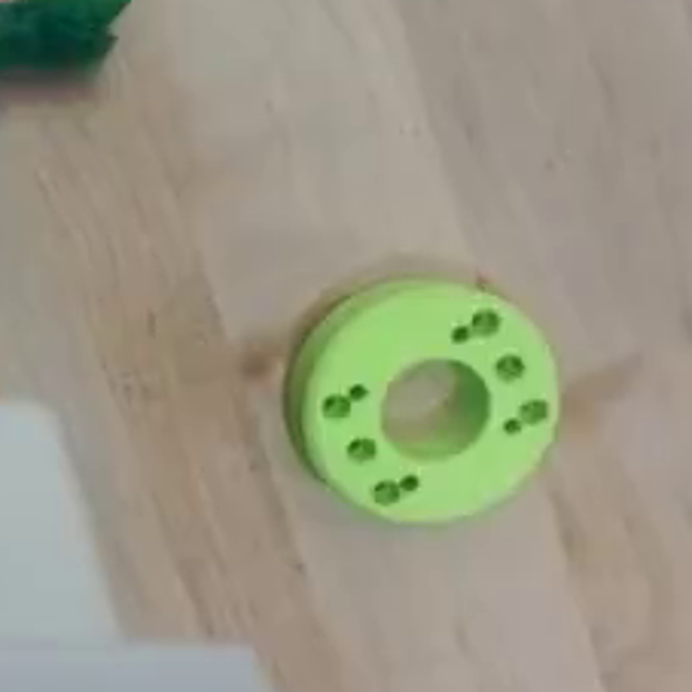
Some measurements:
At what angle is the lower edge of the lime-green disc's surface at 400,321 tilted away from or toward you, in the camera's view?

away by 15 degrees

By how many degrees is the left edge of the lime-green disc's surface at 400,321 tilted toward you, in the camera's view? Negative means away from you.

30

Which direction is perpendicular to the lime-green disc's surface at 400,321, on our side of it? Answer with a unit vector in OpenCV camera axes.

(0.46, 0.24, -0.86)

